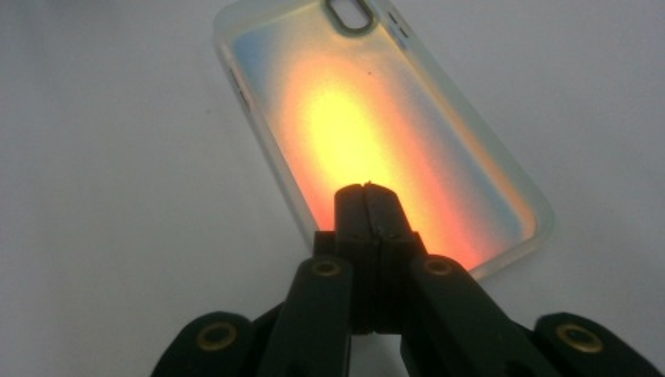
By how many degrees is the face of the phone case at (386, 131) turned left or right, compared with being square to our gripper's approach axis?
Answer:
2° left
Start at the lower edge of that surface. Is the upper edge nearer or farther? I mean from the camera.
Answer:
Farther
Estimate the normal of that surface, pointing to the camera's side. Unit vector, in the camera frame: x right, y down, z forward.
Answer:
x=-0.02, y=-0.39, z=-0.92
